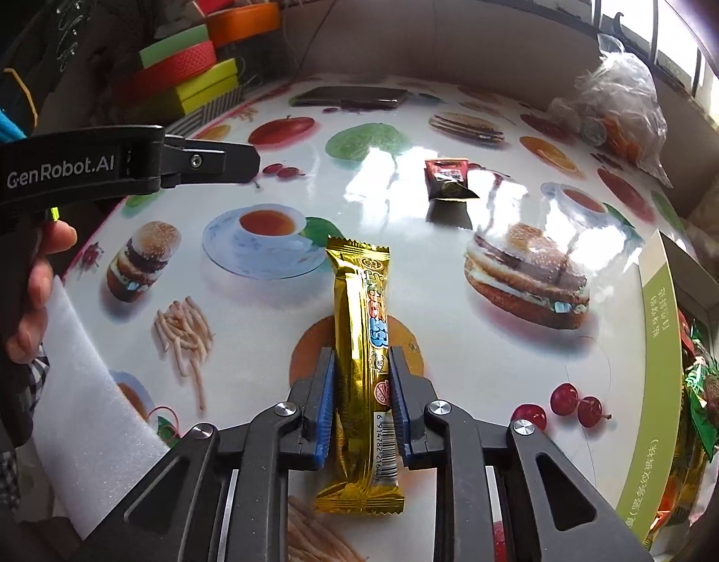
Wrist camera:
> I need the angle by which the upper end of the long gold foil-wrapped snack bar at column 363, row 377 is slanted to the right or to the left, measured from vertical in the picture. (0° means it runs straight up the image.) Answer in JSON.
{"direction": "left", "degrees": 2}
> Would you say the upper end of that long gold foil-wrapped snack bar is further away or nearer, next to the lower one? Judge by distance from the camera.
further away
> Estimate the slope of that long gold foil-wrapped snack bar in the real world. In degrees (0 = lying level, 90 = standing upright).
4 deg
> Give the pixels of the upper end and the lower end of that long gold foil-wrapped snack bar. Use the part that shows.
column 359, row 237 and column 366, row 514
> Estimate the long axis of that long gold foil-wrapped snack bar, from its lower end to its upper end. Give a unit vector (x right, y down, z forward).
x=-0.02, y=-0.86, z=0.51
